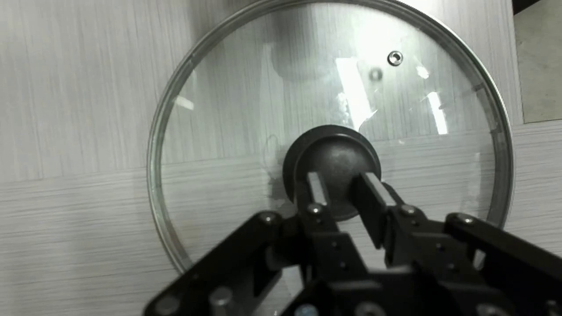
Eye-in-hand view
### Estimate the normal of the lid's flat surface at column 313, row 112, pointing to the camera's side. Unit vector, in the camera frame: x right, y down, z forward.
(-0.06, 0.04, -1.00)

